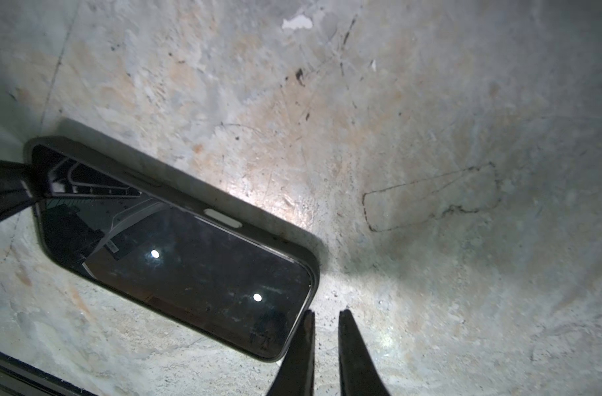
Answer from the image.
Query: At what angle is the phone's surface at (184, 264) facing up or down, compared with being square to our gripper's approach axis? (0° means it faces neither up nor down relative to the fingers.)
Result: Up by 8 degrees
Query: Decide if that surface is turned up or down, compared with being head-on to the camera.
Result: Down
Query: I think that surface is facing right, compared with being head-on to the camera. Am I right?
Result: No
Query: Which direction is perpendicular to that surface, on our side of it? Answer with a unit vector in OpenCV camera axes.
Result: x=-0.25, y=0.32, z=-0.91
